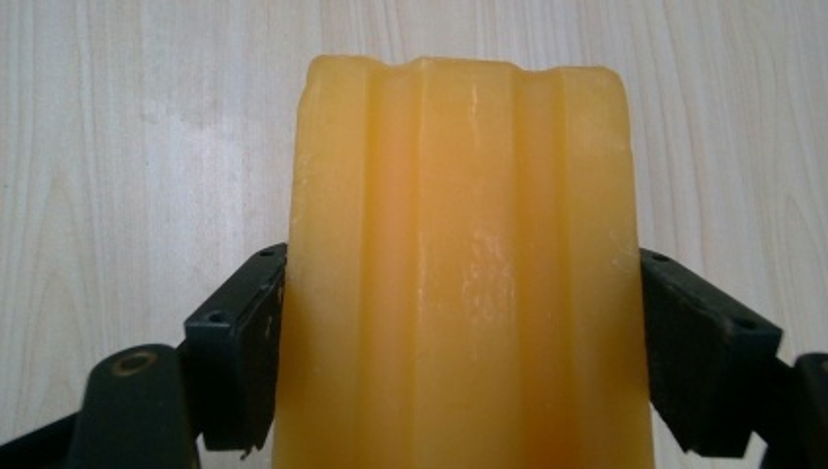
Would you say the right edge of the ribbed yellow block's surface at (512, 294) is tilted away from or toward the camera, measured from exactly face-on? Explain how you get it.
Normal (right, down, forward): [0.07, -0.15, -0.99]
Result: away from the camera
